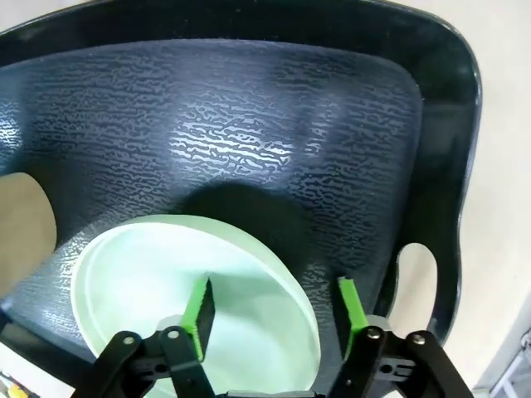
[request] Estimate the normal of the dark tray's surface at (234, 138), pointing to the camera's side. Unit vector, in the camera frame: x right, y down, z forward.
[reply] [-0.12, 0.29, -0.95]
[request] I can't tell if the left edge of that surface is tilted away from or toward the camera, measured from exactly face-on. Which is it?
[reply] Away from the camera
